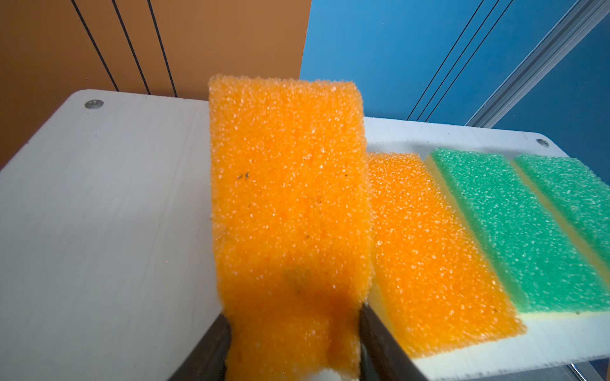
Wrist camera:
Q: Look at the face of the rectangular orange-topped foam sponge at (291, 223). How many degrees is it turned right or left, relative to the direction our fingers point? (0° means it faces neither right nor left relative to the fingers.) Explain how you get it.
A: Normal (right, down, forward): [0.16, -0.12, -0.98]
Fingers: [-0.04, -0.46, 0.89]
Result: 8° right.
